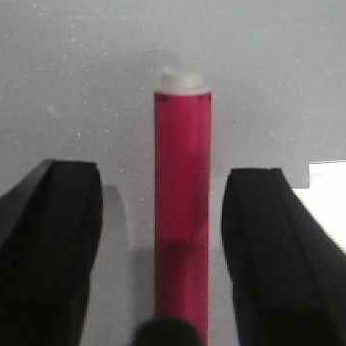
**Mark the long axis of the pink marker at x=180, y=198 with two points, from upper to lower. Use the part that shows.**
x=181, y=71 and x=180, y=344

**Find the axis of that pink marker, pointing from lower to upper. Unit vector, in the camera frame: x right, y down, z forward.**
x=0.00, y=-0.95, z=-0.30

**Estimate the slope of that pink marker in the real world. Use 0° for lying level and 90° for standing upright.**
3°

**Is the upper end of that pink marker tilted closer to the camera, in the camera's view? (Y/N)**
Y

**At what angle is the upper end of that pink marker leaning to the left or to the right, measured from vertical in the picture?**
0°

